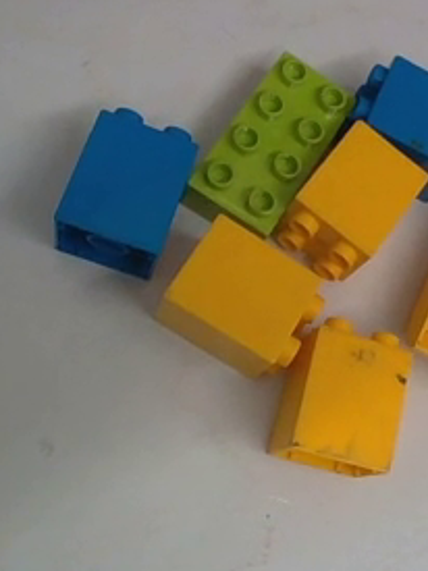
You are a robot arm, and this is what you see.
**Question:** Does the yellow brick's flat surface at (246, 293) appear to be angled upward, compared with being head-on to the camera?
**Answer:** yes

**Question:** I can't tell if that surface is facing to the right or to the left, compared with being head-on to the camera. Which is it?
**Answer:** right

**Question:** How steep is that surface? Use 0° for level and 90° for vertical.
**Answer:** 1 deg

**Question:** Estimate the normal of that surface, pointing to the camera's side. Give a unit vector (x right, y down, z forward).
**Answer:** [0.14, -0.25, -0.96]

